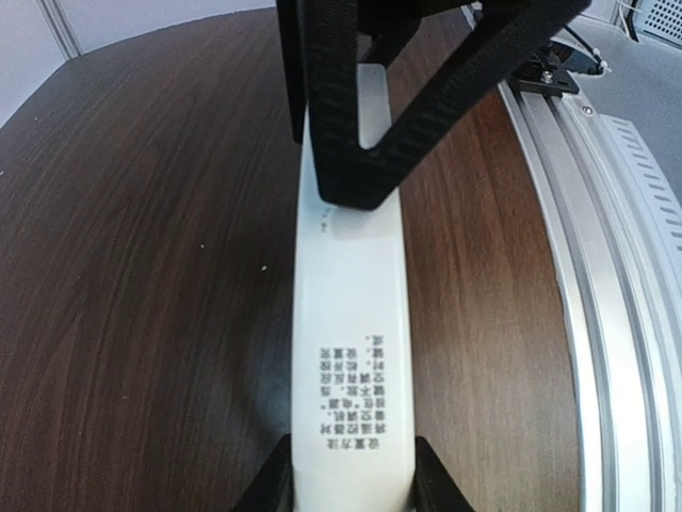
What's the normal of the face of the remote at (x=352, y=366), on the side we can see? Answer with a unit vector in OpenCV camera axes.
x=-0.04, y=-0.39, z=-0.92

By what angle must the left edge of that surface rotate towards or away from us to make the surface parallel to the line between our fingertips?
turn it 1° towards us

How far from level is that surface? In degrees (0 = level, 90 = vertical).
10°

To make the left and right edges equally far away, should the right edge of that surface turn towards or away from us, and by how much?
turn it 1° away from us

